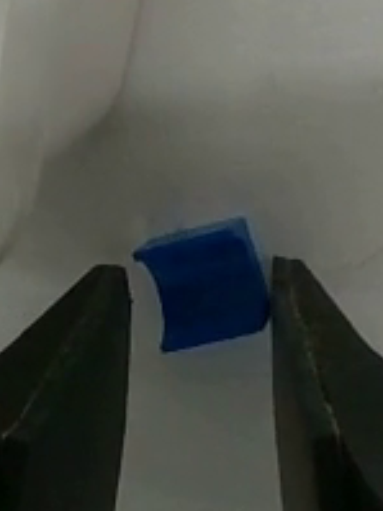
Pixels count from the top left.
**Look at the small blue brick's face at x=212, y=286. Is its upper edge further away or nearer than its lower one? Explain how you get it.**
Normal (right, down, forward): (-0.22, 0.24, -0.94)
Result: Nearer

